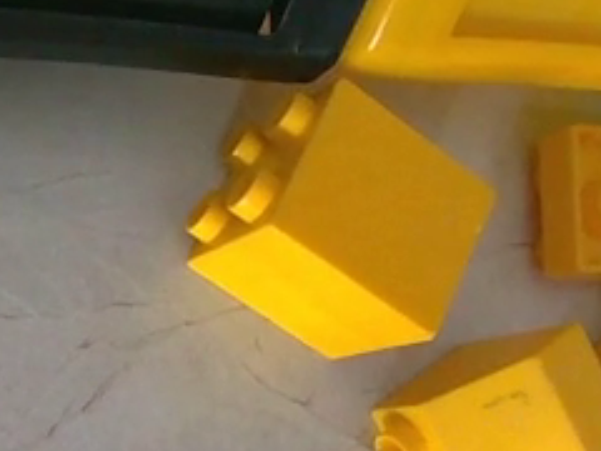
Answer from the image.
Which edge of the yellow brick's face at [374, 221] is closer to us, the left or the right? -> Left.
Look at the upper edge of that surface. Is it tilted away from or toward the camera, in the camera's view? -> Away.
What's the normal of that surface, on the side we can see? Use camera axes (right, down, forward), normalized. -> [0.53, -0.23, -0.81]
